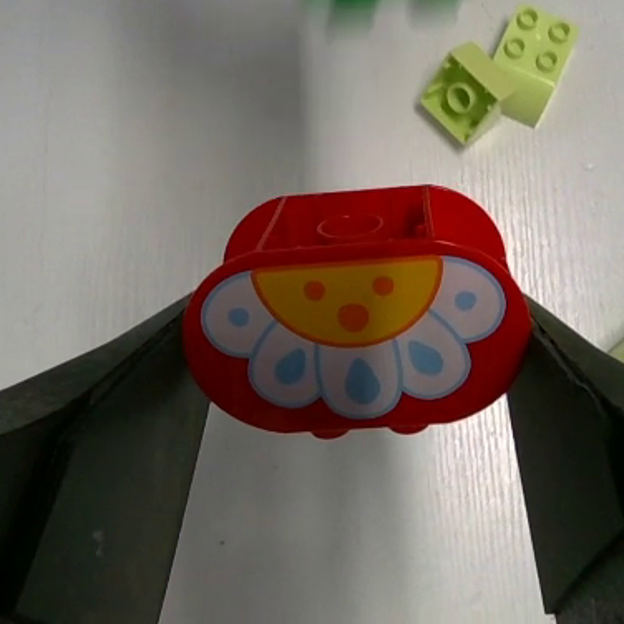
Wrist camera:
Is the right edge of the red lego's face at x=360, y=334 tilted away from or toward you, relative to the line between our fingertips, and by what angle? 0°
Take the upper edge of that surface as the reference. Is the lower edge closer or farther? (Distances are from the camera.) farther
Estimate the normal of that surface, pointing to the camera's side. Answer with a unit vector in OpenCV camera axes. [-0.12, 0.38, -0.92]
